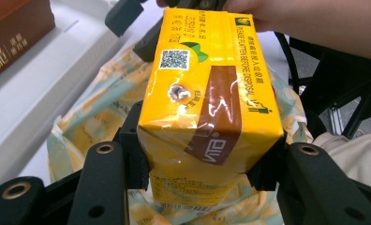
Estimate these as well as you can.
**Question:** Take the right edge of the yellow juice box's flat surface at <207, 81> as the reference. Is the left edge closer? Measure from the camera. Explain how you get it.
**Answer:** Normal (right, down, forward): x=0.12, y=-0.53, z=-0.84
Result: yes

